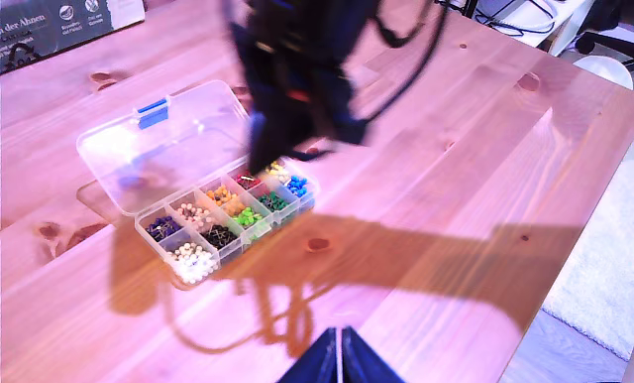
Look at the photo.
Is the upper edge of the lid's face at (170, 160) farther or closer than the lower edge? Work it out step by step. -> Normal (right, down, forward): [0.10, -0.70, -0.71]
Result: farther
